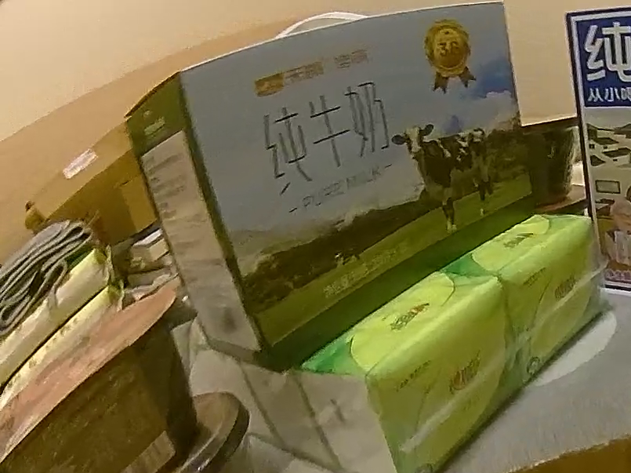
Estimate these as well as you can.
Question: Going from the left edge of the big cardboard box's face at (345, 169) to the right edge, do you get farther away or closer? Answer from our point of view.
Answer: farther away

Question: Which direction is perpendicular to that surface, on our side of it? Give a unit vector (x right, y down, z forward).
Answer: (0.53, 0.01, -0.85)

